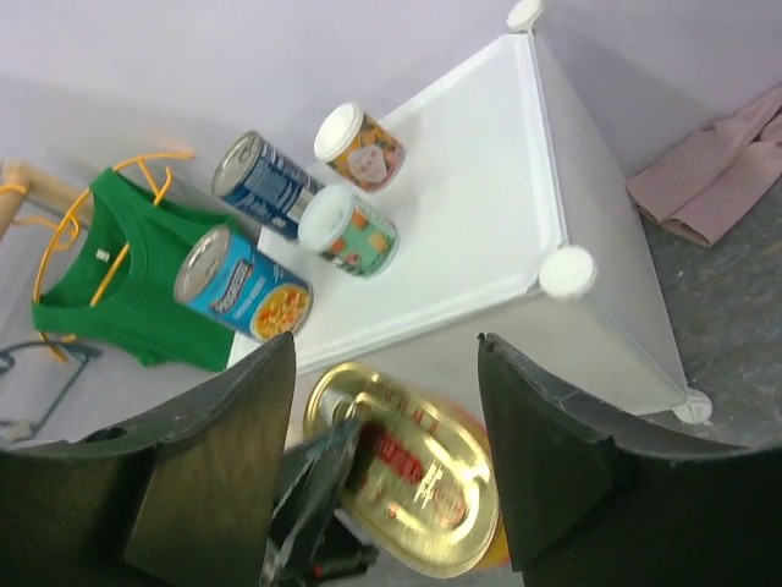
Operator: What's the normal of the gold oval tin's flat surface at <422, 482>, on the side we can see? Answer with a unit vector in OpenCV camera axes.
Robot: x=-0.66, y=-0.31, z=-0.68
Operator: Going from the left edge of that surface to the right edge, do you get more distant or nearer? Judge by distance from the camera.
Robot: Nearer
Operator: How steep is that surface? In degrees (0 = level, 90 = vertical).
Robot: 8 deg
